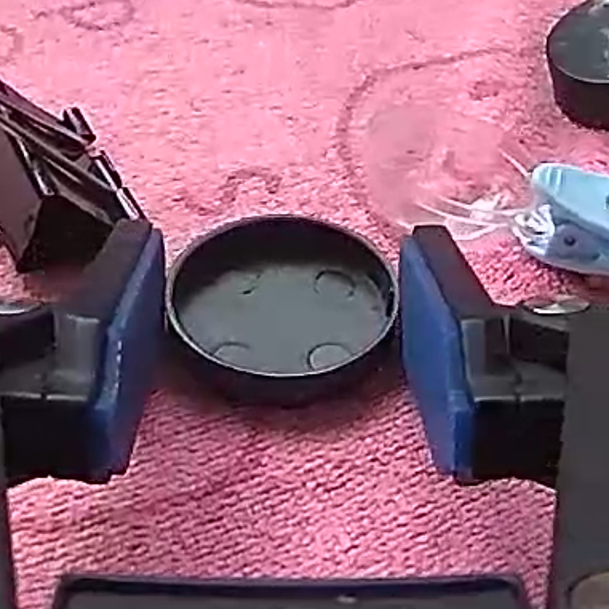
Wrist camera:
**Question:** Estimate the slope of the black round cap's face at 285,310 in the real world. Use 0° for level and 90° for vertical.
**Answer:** 4°

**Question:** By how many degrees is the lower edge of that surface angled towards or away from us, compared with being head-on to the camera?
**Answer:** Towards by 43°

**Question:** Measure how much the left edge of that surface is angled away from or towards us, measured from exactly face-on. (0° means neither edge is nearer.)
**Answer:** Away by 4°

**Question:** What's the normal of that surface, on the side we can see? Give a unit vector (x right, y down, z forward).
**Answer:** [-0.04, -0.69, -0.72]

